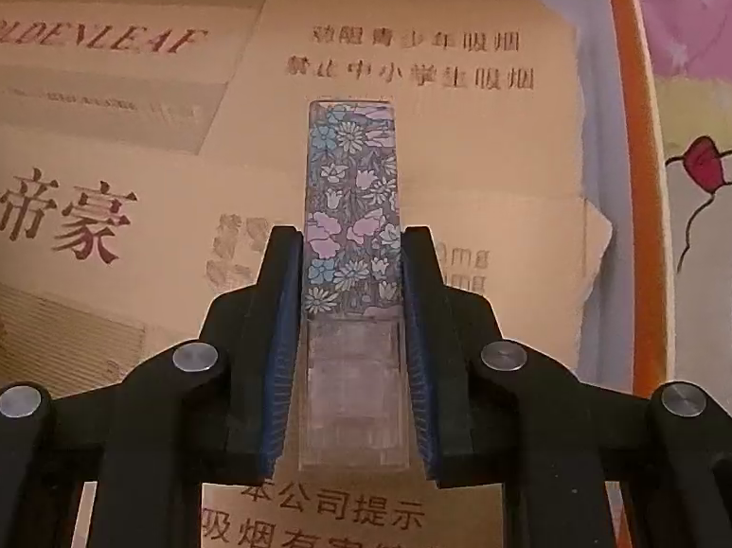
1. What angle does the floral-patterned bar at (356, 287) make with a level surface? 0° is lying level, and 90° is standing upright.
1°
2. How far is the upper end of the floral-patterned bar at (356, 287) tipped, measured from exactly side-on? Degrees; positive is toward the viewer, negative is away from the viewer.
-19
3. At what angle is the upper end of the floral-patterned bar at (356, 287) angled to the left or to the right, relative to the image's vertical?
1° to the left
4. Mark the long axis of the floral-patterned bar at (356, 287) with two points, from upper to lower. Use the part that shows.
(353, 99) and (359, 473)
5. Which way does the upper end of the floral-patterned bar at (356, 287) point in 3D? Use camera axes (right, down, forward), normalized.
x=-0.02, y=-0.95, z=0.31
